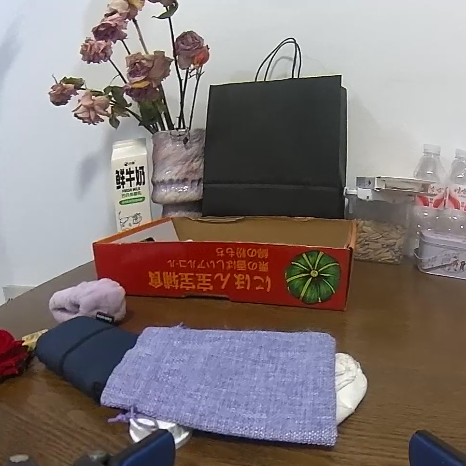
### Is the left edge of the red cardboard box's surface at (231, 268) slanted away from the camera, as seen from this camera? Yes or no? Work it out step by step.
Normal (right, down, forward): x=-0.32, y=0.21, z=-0.93
Result: Yes.

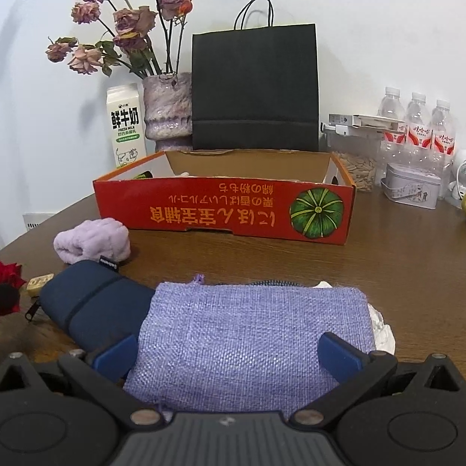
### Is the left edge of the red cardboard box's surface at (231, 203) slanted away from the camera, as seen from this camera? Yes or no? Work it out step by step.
Normal (right, down, forward): x=-0.23, y=0.46, z=-0.86
Result: Yes.

